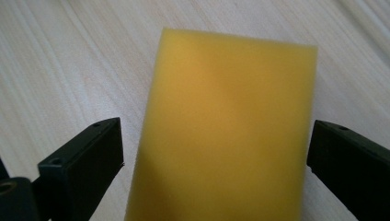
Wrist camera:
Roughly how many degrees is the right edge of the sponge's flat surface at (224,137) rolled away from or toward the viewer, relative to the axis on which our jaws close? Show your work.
Normal (right, down, forward): x=-0.04, y=-0.10, z=-0.99
Line between the fingertips: x=1.00, y=0.01, z=0.01
Result: 3 deg toward
